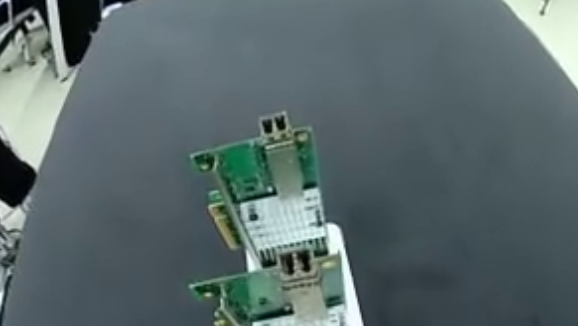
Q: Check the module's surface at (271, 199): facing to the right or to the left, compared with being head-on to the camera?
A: to the right
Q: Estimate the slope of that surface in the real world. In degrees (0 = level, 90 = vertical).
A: 88 deg
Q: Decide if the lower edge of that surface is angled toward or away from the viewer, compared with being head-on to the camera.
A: away from the viewer
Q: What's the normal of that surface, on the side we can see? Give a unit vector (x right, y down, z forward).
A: [0.12, 0.70, -0.70]
